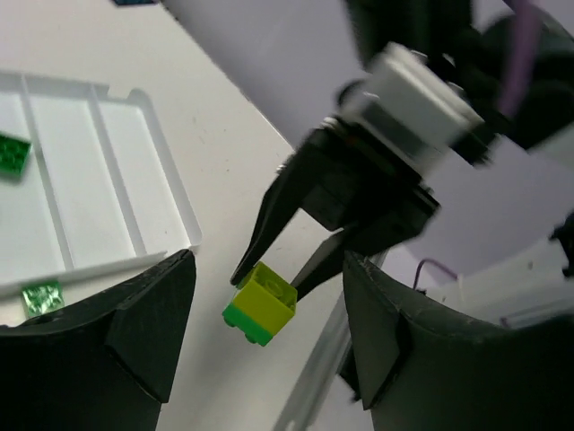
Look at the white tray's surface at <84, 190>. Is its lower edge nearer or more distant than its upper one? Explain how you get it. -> Normal (right, down, forward): [0.61, -0.46, -0.65]
Result: Nearer
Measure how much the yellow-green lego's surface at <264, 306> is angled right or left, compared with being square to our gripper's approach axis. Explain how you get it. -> Normal (right, down, forward): [-0.05, 0.20, -0.98]
Fingers: [0.00, -0.77, 0.64]
Result: 4 deg left
